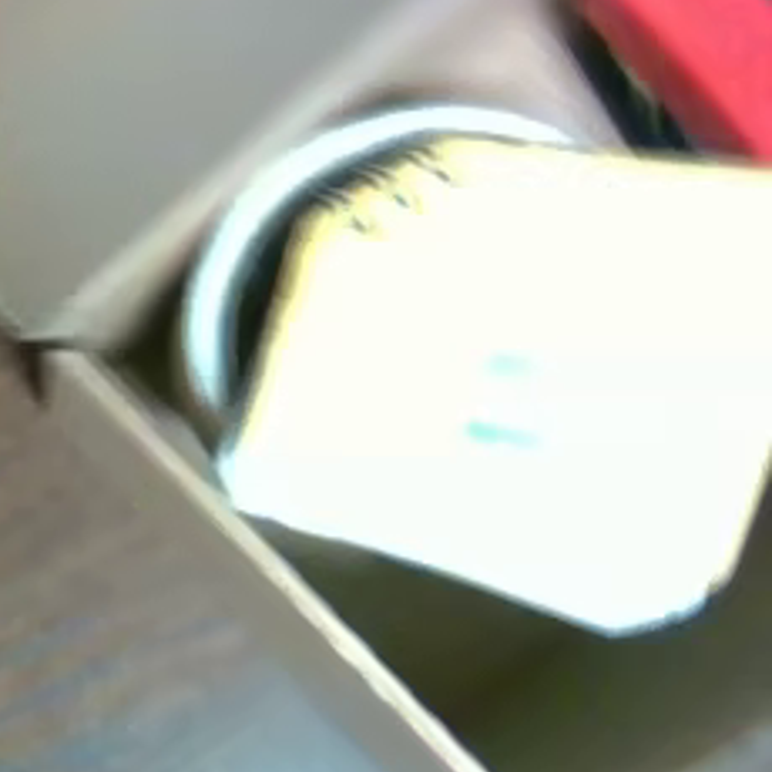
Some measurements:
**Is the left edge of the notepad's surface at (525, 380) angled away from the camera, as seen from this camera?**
Nope

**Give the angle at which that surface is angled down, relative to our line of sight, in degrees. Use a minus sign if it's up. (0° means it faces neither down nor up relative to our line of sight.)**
-11

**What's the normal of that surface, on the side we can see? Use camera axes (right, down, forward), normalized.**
x=0.30, y=-0.17, z=-0.94

